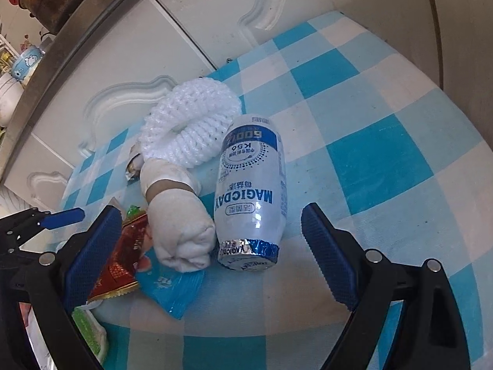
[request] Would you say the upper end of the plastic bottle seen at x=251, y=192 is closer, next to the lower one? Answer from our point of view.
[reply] No.
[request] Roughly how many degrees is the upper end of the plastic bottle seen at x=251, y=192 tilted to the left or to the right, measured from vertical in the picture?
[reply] 2 degrees right.
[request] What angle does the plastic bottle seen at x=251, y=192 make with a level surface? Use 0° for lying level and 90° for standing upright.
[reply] 5 degrees.
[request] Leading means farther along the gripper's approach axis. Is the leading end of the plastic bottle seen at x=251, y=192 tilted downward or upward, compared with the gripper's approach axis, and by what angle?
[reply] 38 degrees up.
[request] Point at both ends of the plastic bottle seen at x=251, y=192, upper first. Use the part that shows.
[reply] x=252, y=114 and x=248, y=270
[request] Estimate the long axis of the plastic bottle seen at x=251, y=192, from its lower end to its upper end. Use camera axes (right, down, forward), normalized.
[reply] x=0.03, y=-0.89, z=0.46
